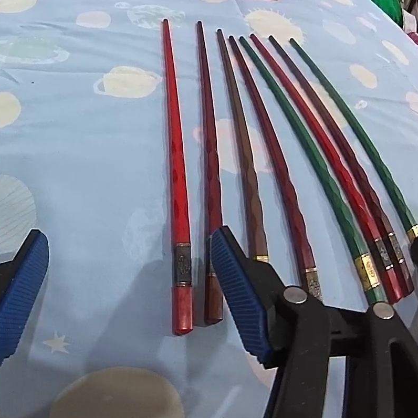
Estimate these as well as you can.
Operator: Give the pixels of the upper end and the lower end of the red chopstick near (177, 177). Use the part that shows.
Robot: (164, 19) and (182, 335)
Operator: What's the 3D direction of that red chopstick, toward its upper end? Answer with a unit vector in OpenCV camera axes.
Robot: x=-0.10, y=-0.88, z=0.47
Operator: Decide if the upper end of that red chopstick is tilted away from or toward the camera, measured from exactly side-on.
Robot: away
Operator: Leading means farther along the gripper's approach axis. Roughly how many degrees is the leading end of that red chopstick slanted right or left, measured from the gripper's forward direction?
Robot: 3 deg right
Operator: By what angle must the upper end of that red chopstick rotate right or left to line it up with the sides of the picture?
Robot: turn it 3 deg right
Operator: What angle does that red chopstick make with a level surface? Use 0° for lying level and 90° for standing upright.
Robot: 0 deg
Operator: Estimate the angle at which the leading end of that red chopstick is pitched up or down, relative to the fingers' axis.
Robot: 35 deg up
